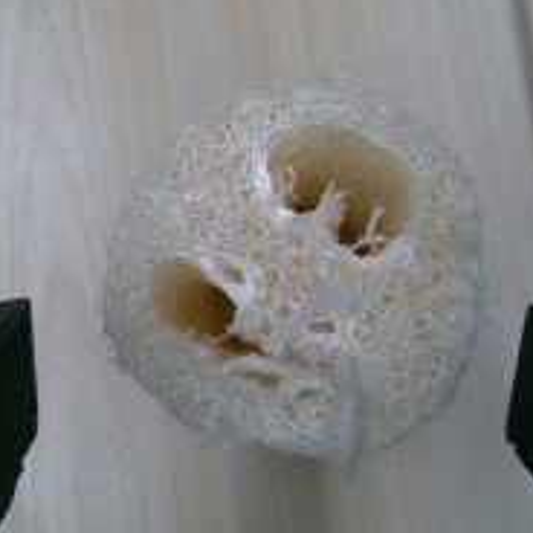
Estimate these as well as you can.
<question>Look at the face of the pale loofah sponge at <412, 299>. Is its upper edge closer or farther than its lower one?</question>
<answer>Farther</answer>
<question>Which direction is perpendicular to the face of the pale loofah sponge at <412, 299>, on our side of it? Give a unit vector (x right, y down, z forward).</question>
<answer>[-0.12, -0.28, -0.95]</answer>
